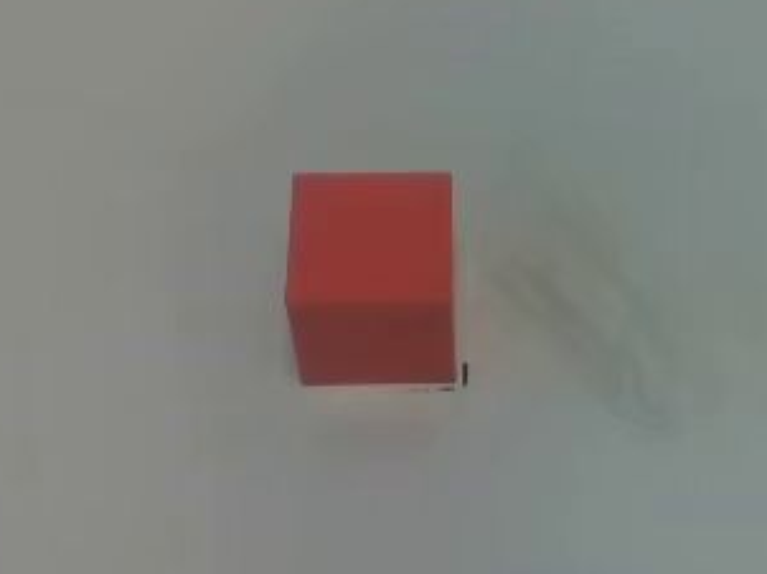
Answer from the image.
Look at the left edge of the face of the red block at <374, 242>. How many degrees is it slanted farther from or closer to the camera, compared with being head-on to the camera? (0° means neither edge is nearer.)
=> 5° farther
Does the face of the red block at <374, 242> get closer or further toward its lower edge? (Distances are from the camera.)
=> Closer
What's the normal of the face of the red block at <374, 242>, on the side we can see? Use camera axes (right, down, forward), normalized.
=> [-0.07, -0.58, -0.81]
